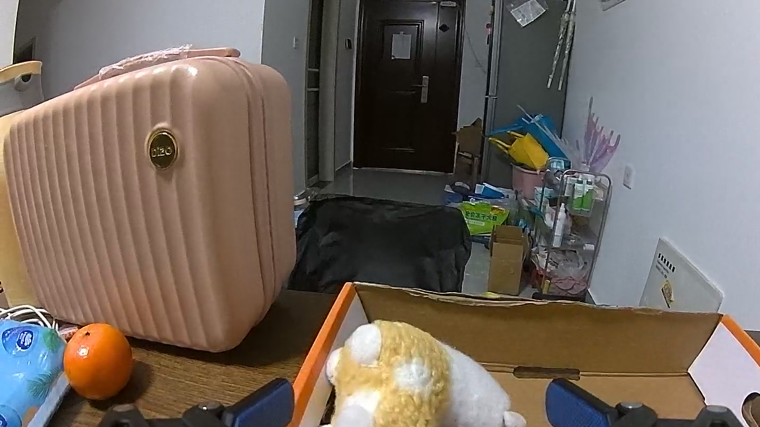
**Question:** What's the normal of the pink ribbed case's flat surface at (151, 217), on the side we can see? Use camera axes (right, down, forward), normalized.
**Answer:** [-0.14, 0.30, -0.94]

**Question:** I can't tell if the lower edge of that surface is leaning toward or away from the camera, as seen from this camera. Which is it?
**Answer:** away

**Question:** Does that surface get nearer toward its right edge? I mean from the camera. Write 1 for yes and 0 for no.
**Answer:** 1

